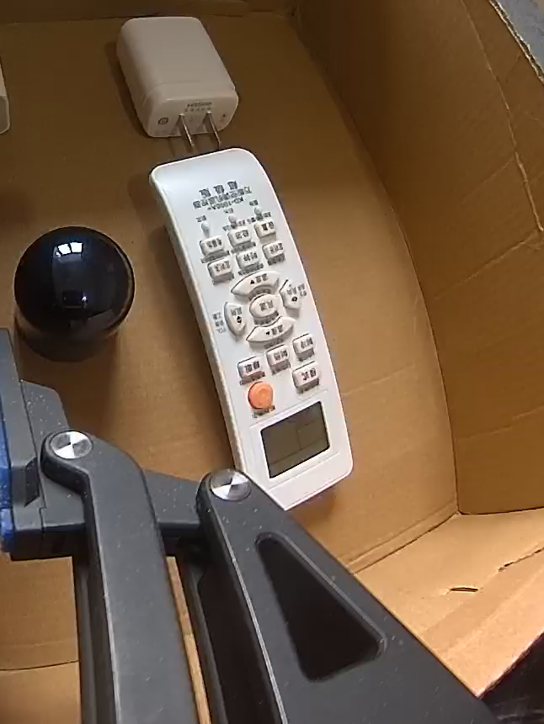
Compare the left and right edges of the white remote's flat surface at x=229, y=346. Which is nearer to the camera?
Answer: the left edge
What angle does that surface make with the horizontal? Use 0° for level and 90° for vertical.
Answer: 7 degrees
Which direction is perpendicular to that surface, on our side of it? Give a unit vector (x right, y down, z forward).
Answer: x=0.51, y=-0.08, z=-0.86
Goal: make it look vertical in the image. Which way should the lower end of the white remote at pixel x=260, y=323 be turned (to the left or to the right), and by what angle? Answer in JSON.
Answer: {"turn": "left", "degrees": 17}
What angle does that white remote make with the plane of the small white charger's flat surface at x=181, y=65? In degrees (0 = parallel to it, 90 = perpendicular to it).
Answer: 5 degrees
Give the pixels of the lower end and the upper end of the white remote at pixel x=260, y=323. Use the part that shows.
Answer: x=301, y=503 and x=196, y=148
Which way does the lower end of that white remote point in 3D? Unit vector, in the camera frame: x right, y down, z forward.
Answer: x=0.31, y=0.95, z=0.10
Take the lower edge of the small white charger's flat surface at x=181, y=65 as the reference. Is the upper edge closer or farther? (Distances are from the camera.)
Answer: farther
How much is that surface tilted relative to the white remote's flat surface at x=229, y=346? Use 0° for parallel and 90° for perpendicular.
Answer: 5 degrees
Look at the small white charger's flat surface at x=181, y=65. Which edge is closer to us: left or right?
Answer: the left edge
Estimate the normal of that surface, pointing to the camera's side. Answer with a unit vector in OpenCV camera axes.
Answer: x=0.46, y=-0.16, z=-0.87
